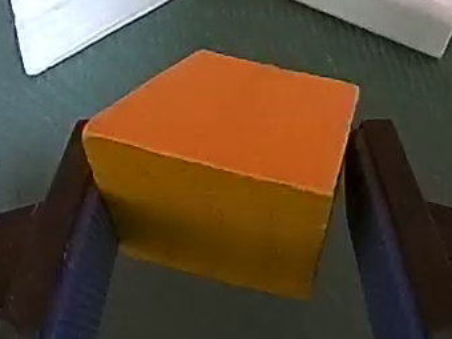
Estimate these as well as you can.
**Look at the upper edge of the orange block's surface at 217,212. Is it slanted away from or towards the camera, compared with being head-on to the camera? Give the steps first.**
Normal (right, down, forward): x=-0.23, y=0.72, z=-0.65
Result: towards

